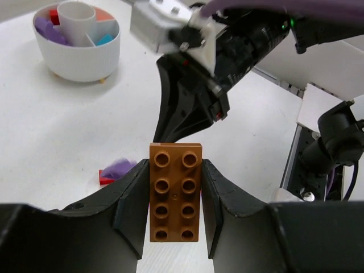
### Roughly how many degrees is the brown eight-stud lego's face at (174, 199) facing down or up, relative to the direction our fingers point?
45 deg up

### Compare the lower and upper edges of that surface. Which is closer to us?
the upper edge

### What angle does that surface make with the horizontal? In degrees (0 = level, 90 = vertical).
42 deg

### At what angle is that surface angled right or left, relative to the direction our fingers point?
5 deg right

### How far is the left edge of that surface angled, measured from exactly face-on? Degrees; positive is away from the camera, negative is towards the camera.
-1

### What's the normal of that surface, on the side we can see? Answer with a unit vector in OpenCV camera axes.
x=0.05, y=0.09, z=-1.00

